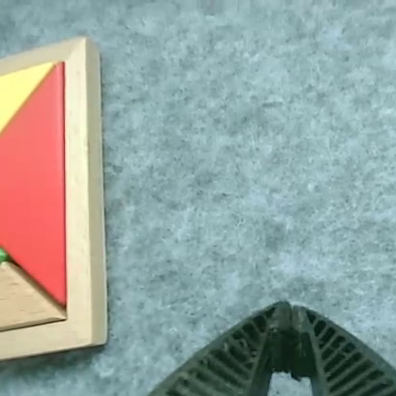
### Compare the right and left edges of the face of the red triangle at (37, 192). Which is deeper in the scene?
left

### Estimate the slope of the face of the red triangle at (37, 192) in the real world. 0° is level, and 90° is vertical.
2 degrees

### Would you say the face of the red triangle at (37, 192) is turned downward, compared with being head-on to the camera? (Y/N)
N

